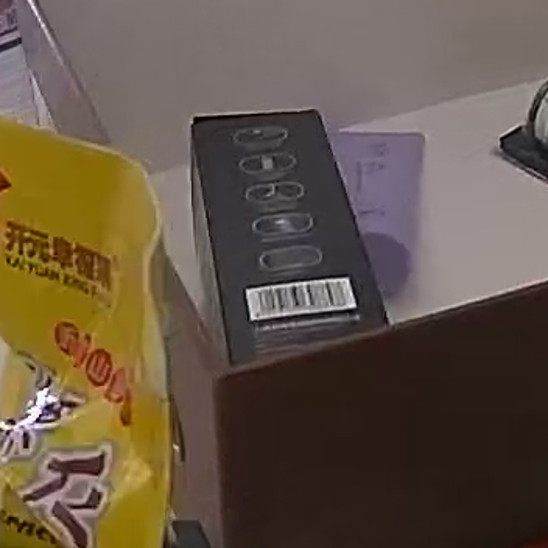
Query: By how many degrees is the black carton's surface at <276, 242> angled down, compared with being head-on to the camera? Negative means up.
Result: -52
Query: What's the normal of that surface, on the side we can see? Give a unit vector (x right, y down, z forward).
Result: x=-0.02, y=-0.77, z=-0.64
